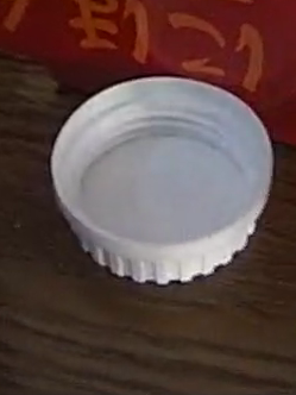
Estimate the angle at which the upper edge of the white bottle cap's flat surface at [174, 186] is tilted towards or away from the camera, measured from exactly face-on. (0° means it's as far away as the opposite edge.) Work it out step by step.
Normal (right, down, forward): [-0.09, -0.41, -0.91]
Result: 25 degrees away
